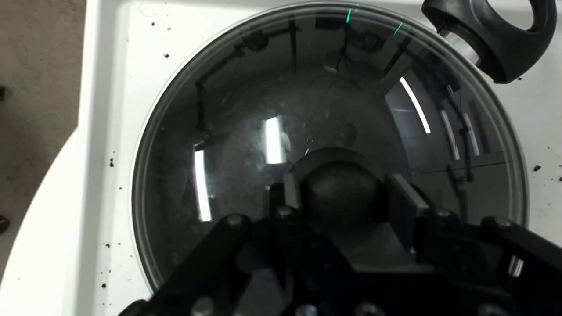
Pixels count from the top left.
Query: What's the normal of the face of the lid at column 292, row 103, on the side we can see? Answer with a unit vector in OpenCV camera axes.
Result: (-0.01, -0.05, -1.00)
